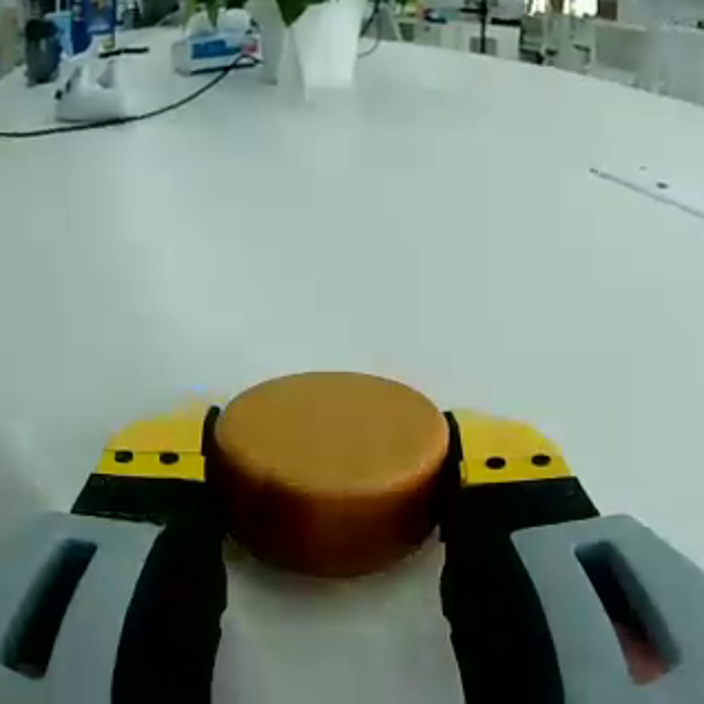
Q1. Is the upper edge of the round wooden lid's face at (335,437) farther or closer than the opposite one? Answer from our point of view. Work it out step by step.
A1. Normal (right, down, forward): [0.03, -0.85, -0.53]
Result: Farther

